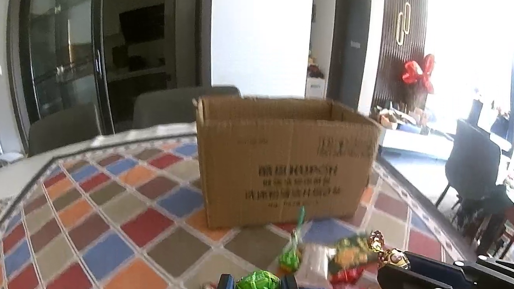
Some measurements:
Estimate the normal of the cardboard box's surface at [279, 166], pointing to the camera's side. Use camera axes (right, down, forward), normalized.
[0.17, 0.39, -0.91]
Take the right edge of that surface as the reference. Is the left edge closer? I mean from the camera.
yes
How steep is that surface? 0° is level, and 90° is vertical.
90°
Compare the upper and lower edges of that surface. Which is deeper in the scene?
lower
